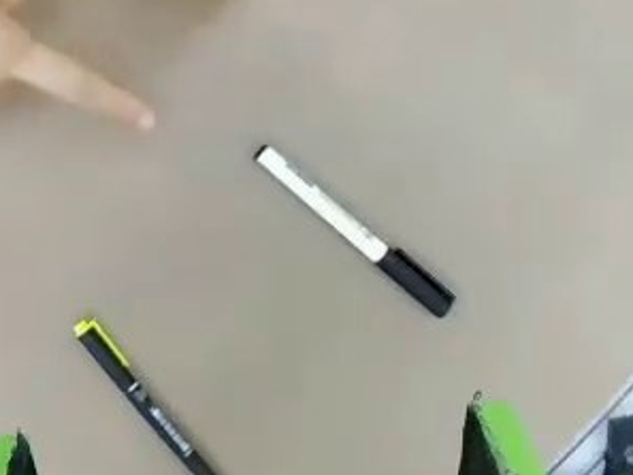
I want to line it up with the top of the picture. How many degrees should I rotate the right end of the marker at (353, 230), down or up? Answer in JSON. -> {"turn": "up", "degrees": 39}
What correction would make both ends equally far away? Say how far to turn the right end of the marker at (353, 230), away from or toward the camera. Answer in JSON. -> {"turn": "toward", "degrees": 6}
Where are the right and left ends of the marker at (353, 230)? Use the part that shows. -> (449, 309) and (256, 152)
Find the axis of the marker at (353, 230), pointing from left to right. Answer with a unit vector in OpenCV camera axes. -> [0.78, 0.63, 0.07]
